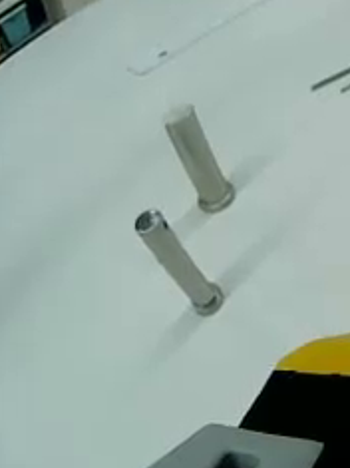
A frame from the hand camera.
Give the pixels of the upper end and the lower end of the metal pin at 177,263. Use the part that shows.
141,213 and 216,310
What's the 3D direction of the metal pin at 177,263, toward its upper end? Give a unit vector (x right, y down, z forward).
[-0.45, -0.62, -0.65]
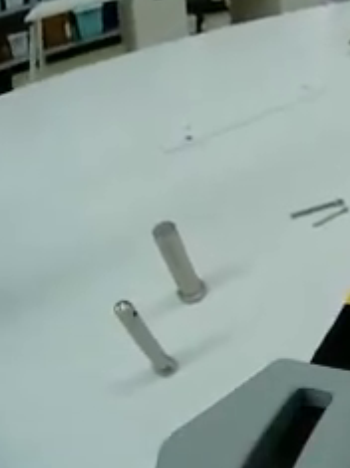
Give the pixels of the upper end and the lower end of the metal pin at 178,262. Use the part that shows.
160,222 and 197,301
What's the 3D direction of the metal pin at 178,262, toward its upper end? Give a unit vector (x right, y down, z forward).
[-0.31, -0.77, -0.56]
